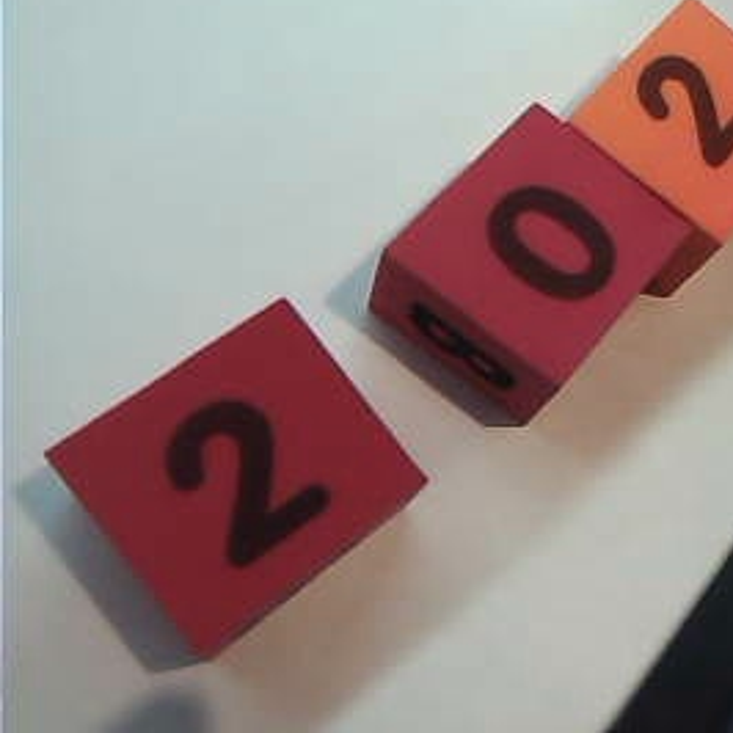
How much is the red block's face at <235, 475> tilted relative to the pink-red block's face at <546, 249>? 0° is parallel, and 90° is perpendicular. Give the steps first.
Normal (right, down, forward): [0.03, -0.18, -0.98]
Other normal: [0.04, -0.24, -0.97]
Result: 3°.

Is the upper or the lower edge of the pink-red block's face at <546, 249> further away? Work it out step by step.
Normal (right, down, forward): [0.04, -0.24, -0.97]
Result: The upper edge.

